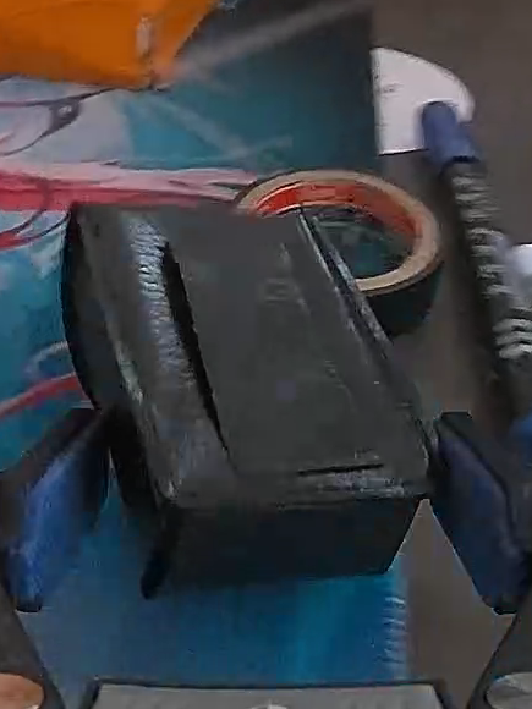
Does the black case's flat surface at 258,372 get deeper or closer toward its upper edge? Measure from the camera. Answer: Deeper.
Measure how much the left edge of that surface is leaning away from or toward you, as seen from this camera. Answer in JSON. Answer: {"direction": "toward", "degrees": 8}
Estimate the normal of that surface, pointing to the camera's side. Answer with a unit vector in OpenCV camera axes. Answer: x=0.12, y=-0.63, z=-0.77
